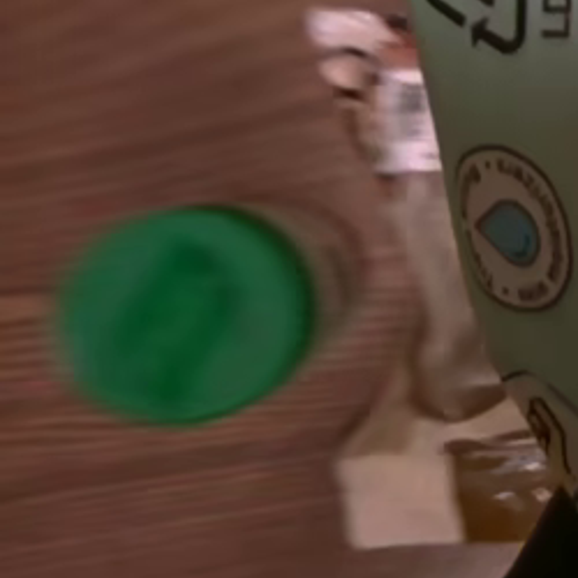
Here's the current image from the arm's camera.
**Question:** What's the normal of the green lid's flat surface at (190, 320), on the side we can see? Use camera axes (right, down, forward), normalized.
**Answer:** [-0.32, 0.08, -0.94]

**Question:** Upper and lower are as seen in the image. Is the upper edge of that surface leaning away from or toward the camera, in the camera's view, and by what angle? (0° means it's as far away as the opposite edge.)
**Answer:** toward by 7°

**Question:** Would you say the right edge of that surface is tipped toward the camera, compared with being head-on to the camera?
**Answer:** yes

